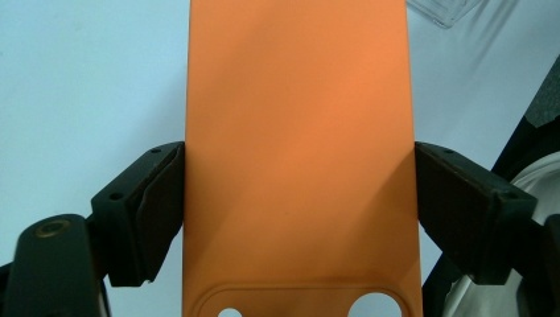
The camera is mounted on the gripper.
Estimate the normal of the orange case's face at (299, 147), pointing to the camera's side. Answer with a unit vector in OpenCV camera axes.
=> (0.03, -0.08, -1.00)
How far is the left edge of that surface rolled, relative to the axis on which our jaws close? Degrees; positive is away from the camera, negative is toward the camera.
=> -2
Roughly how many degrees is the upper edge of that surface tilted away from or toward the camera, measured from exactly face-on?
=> Away by 7°
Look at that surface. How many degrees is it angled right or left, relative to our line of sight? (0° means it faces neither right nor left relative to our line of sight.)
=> Right by 5°
